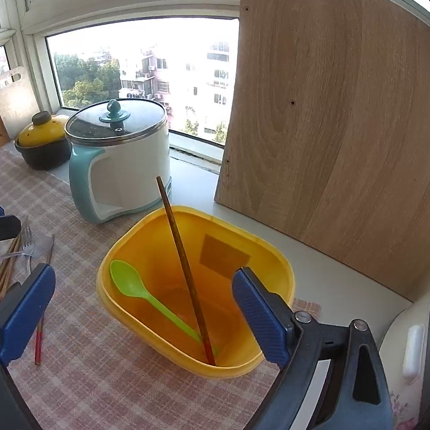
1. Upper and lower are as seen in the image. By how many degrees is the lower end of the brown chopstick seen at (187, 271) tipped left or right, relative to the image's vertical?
Right by 16°
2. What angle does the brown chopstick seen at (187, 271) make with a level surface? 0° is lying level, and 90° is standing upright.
46°
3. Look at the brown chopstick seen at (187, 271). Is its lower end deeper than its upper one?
Yes
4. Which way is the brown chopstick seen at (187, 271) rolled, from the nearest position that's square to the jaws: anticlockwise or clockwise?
Anticlockwise
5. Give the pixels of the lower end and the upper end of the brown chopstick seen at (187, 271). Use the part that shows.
(212, 366) and (158, 176)
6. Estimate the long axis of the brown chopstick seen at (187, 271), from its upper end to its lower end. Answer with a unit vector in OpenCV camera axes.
[0.27, 0.95, 0.16]
